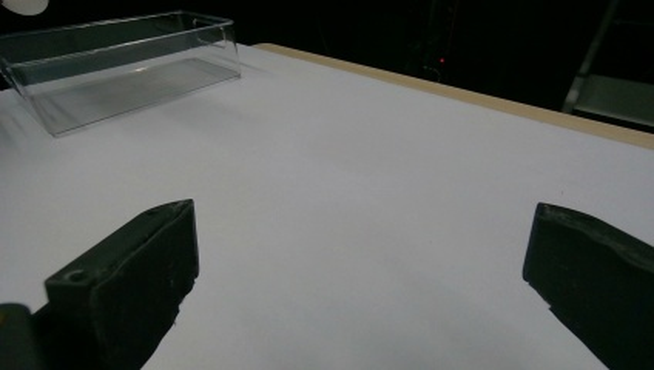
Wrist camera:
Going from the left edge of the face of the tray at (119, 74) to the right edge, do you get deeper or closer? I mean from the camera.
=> deeper
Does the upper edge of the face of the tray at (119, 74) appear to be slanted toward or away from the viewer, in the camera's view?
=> toward the viewer
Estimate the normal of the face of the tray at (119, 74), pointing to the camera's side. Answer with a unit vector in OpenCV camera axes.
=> x=0.72, y=0.57, z=-0.40
